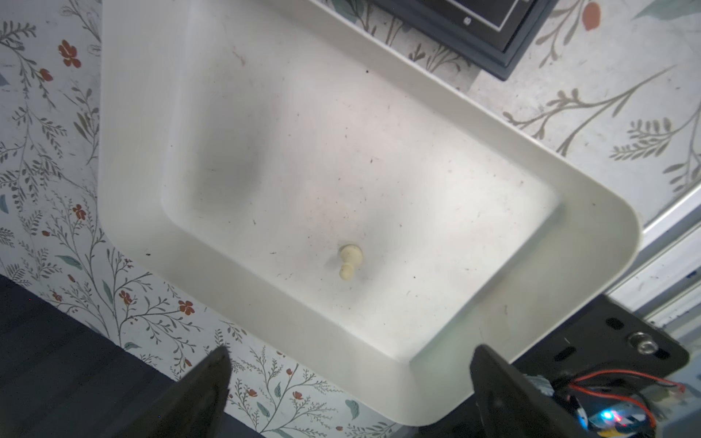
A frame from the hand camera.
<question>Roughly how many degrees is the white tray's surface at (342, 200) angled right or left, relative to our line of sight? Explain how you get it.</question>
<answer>Normal (right, down, forward): [-0.20, 0.38, -0.90]
Result: left by 14°</answer>
